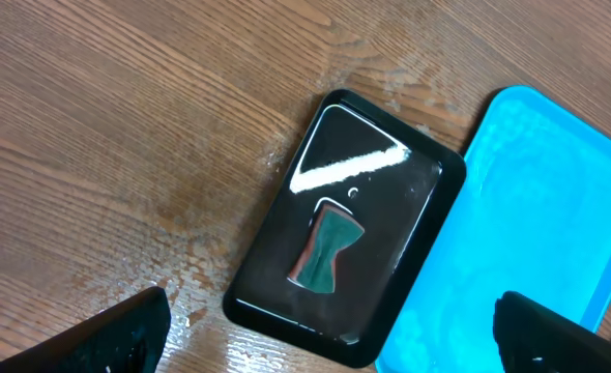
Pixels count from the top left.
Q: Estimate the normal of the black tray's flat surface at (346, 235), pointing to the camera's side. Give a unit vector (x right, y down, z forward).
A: x=0.12, y=0.07, z=-0.99
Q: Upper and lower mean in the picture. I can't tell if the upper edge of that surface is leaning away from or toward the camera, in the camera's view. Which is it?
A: toward the camera
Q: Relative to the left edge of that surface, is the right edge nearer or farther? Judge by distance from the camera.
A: farther
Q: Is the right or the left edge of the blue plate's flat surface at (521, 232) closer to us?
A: the left edge
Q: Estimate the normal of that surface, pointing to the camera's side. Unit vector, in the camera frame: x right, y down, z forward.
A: x=0.12, y=0.07, z=-0.99
